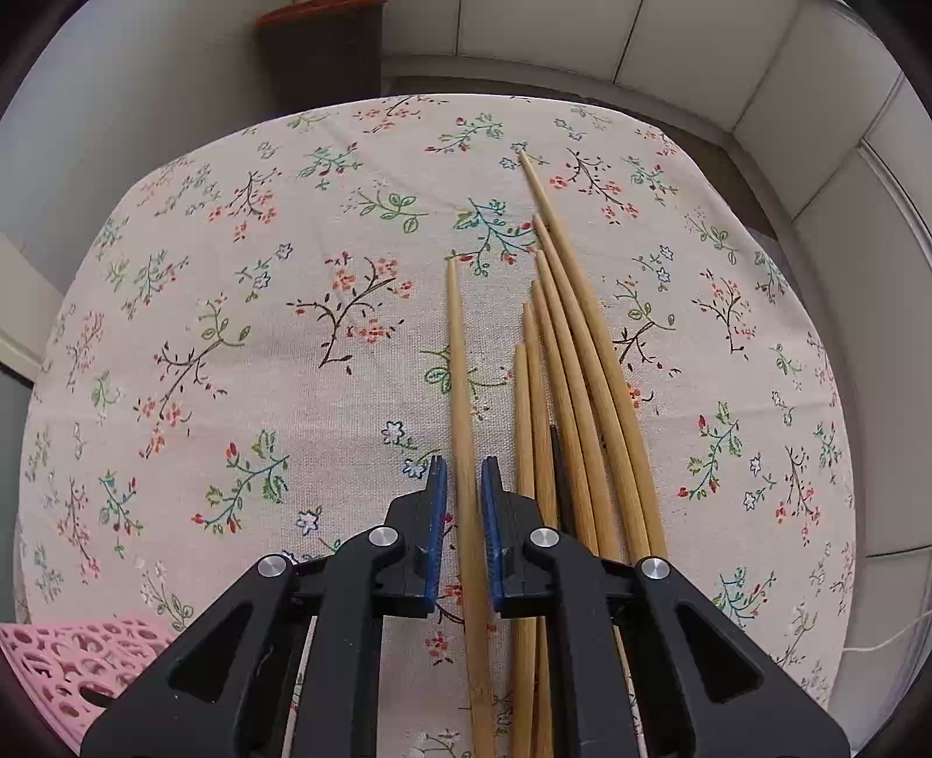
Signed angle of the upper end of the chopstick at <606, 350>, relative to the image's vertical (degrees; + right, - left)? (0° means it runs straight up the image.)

-19

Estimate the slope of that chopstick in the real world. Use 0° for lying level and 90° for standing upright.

0°

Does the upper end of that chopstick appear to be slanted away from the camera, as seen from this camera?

yes

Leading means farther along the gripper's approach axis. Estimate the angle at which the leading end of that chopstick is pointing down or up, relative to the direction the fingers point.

56° up

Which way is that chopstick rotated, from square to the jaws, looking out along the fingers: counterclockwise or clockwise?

counterclockwise

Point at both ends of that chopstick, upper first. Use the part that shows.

<518, 153> and <660, 558>

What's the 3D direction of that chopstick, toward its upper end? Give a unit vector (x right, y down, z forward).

(-0.21, -0.93, 0.31)

